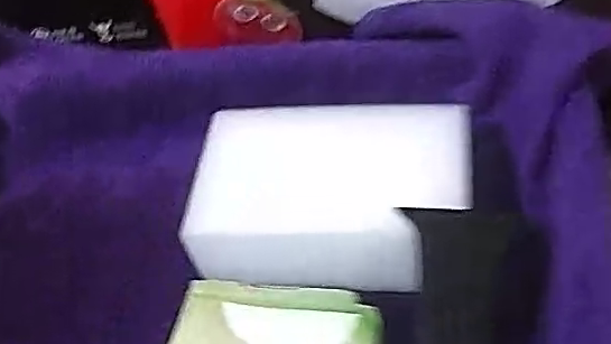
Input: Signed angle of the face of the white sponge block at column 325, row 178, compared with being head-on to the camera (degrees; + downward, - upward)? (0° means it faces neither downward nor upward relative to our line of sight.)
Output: -39
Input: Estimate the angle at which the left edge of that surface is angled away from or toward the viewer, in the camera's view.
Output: 12 degrees away from the viewer
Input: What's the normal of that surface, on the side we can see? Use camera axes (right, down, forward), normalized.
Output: [-0.19, -0.63, -0.76]
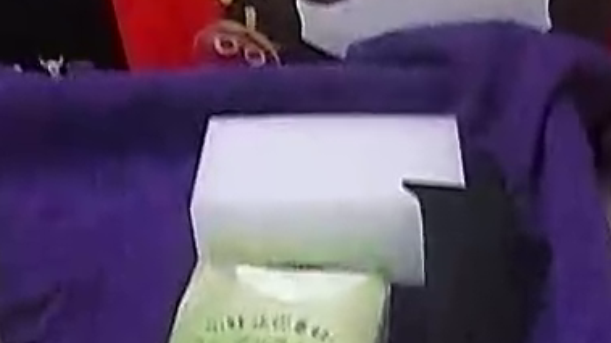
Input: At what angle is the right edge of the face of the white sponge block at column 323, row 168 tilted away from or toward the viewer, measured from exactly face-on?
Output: 6 degrees toward the viewer
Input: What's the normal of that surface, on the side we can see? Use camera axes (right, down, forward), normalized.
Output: [-0.08, -0.81, -0.59]
